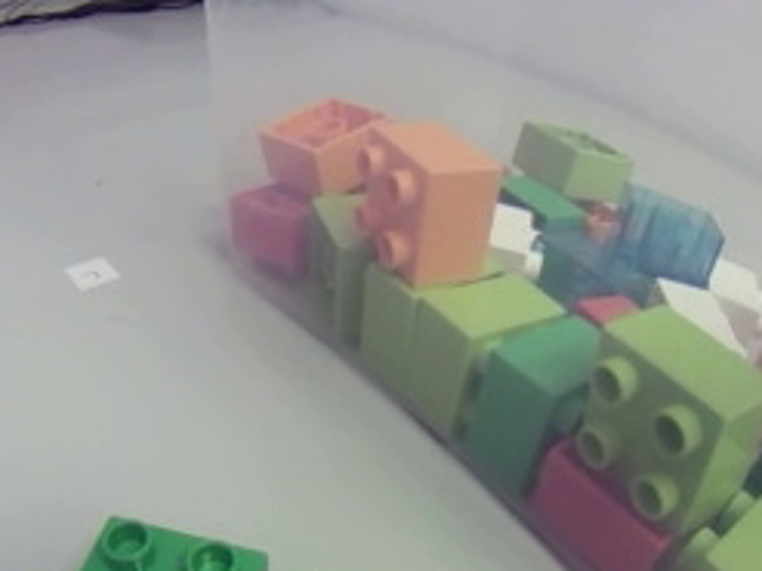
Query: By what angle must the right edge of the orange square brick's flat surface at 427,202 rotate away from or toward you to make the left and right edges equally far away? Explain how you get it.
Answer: Normal (right, down, forward): x=-0.79, y=0.30, z=-0.53
Result: Turn it 51° away from me
